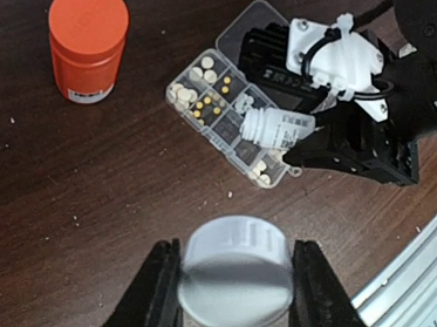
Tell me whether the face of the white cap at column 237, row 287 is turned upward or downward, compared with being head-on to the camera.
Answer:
Down
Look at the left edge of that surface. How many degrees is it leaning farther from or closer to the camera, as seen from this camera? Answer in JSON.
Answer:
{"direction": "farther", "degrees": 3}
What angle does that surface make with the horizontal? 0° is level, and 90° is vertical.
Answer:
37°
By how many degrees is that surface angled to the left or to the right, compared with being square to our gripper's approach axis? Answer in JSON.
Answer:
{"direction": "left", "degrees": 3}
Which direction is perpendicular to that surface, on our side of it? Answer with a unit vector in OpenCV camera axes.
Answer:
(-0.08, 0.33, -0.94)
